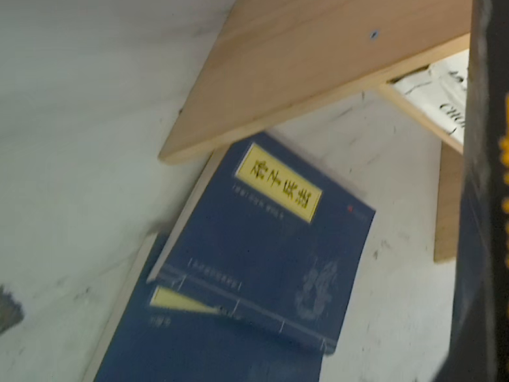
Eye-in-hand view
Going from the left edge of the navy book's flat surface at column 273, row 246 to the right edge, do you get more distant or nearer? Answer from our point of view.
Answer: more distant
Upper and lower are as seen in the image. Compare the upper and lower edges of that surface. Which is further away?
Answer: upper
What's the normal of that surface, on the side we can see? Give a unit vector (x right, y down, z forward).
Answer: (0.62, -0.19, -0.77)
